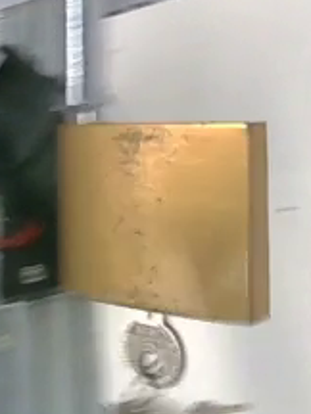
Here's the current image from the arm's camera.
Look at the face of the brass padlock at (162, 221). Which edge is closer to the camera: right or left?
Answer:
Right.
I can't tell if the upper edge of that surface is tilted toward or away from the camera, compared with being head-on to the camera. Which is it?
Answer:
Toward.
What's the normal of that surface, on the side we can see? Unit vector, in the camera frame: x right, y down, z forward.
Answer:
[-0.35, 0.15, -0.92]
